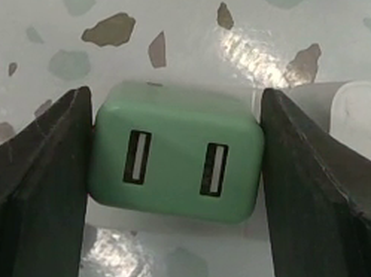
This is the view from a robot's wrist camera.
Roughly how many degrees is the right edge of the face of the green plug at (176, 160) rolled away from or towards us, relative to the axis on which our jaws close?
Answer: towards us by 2°
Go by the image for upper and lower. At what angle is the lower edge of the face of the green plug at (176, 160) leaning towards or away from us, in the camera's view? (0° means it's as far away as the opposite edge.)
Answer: away from us by 14°
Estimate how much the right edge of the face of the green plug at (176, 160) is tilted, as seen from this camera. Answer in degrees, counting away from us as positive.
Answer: -3
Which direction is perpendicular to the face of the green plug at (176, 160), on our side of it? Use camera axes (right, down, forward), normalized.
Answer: x=-0.03, y=0.20, z=-0.98
